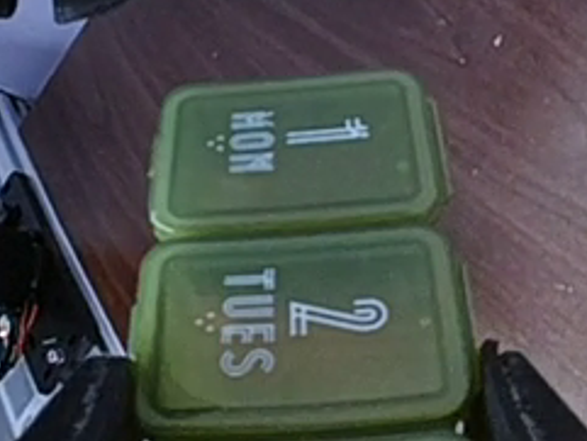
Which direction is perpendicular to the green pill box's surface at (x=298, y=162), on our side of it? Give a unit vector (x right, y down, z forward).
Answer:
[-0.11, -0.58, -0.81]
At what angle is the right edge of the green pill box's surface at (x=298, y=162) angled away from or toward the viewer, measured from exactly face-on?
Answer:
8° toward
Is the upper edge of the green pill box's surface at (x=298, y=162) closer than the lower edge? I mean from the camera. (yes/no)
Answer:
no
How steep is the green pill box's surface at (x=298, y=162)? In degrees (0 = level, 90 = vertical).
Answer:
38°
